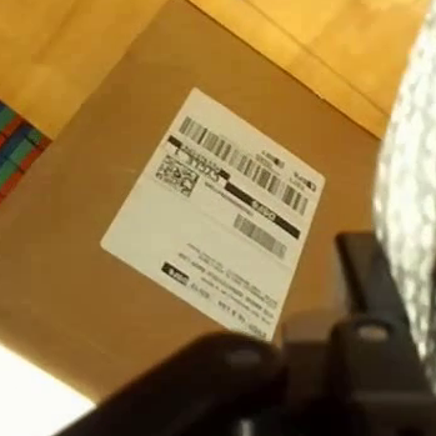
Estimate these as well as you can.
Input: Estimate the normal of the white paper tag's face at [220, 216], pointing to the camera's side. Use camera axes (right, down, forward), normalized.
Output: [0.48, -0.57, -0.67]
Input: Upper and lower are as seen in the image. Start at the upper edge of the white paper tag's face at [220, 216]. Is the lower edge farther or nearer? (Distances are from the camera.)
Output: nearer
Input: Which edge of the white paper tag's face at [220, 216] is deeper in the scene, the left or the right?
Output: right
